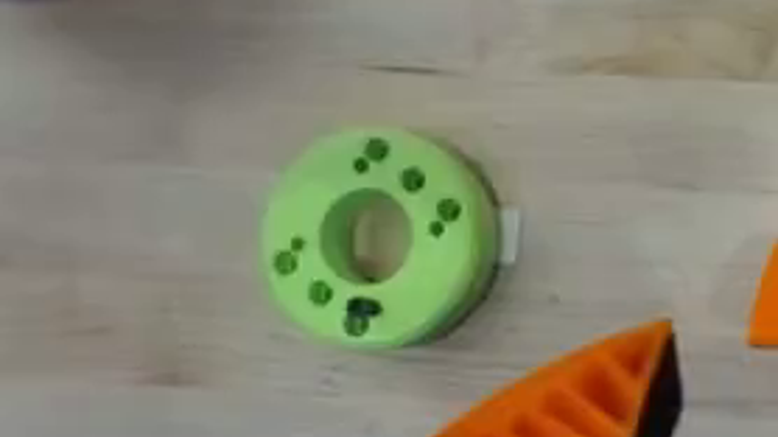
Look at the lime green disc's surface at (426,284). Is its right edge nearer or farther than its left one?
nearer
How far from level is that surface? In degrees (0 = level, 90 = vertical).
1°
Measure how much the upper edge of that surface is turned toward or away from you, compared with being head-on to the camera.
away by 5°
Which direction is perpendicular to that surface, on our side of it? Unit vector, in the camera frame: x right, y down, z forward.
(-0.49, -0.13, -0.86)
